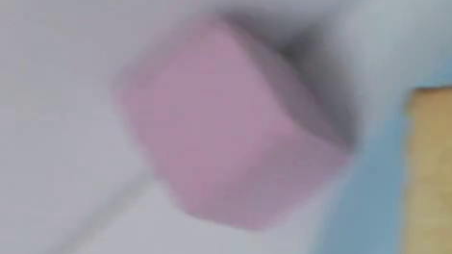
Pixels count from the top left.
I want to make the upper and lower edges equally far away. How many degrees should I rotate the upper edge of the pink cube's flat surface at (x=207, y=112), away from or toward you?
Turn it 8° toward me

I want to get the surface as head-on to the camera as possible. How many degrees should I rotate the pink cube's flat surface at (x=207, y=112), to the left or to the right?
Turn it 37° right

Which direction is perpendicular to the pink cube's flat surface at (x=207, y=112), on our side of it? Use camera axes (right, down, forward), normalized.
x=-0.58, y=-0.10, z=-0.81

